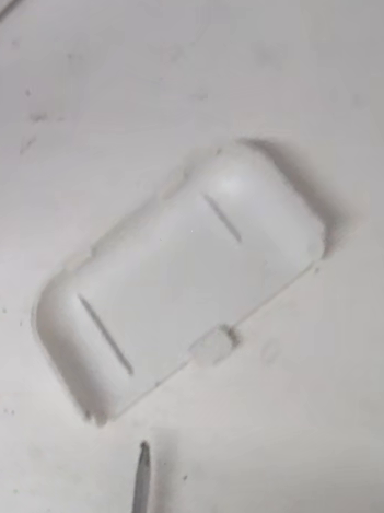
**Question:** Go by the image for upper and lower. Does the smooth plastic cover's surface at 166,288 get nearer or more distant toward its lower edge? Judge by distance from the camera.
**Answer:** Nearer

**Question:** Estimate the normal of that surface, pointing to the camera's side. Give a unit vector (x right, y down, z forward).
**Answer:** x=-0.17, y=-0.45, z=-0.88

